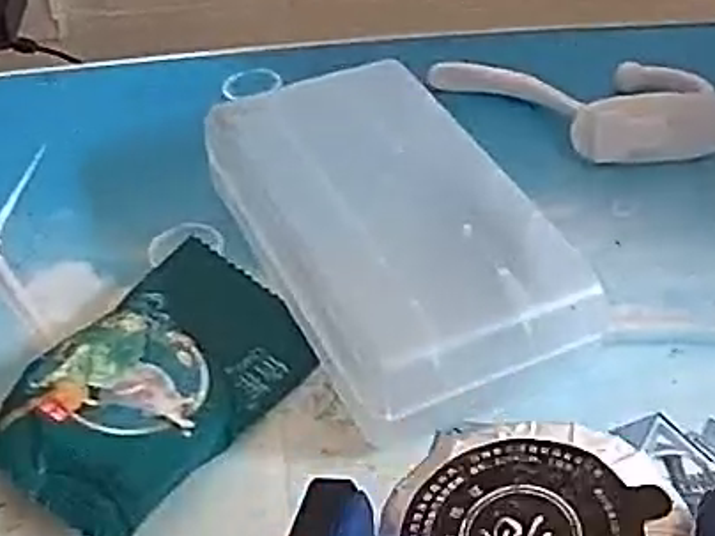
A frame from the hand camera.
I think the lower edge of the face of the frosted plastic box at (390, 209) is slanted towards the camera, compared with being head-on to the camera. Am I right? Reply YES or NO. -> YES
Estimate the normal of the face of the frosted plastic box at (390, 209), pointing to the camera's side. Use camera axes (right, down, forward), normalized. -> (-0.05, -0.74, -0.67)
